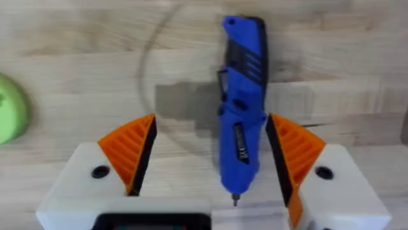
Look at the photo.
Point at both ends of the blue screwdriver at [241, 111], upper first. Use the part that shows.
[245, 16] and [237, 205]
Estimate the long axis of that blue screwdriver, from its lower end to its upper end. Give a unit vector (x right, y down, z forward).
[0.01, -0.97, -0.22]
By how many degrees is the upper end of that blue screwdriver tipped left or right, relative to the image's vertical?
Right by 3°
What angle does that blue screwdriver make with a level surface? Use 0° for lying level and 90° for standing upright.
4°
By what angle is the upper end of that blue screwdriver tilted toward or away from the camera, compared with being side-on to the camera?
Toward by 14°
